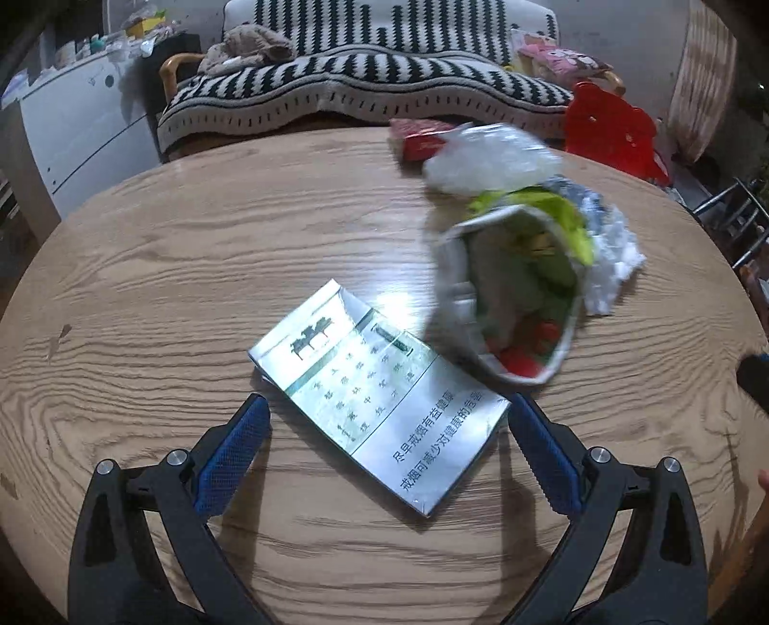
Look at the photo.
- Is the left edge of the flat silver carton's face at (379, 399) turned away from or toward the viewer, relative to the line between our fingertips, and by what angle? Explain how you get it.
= Normal (right, down, forward): x=0.01, y=-0.53, z=-0.85
Line between the fingertips: x=1.00, y=0.01, z=0.01
Result: 0°
